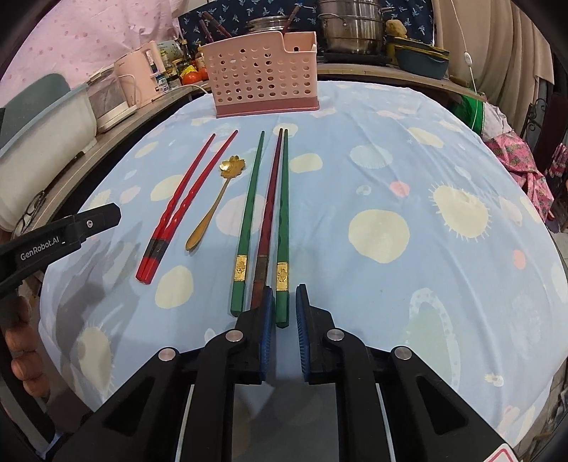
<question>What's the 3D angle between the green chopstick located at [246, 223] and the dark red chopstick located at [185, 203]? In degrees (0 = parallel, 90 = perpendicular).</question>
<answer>10 deg.</answer>
